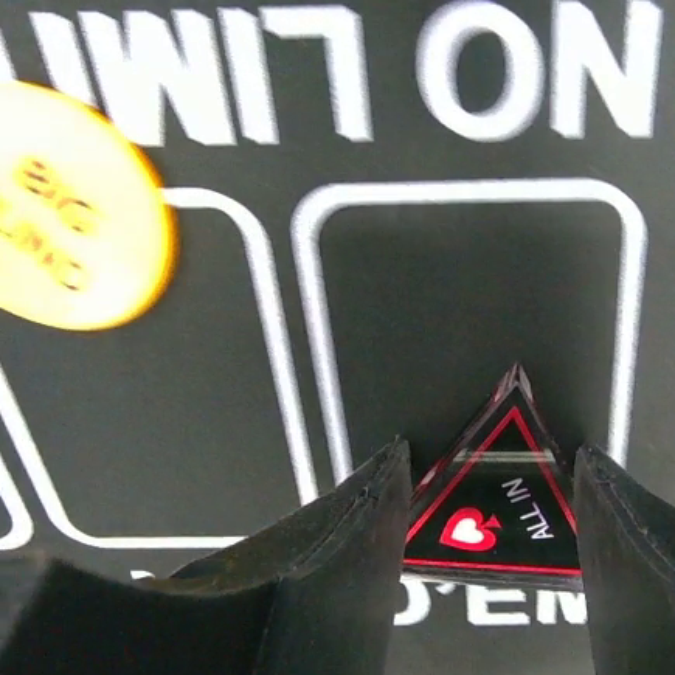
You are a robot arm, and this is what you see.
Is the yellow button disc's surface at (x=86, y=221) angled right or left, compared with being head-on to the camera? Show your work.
Normal (right, down, forward): x=-0.22, y=0.37, z=-0.90
Result: Left.
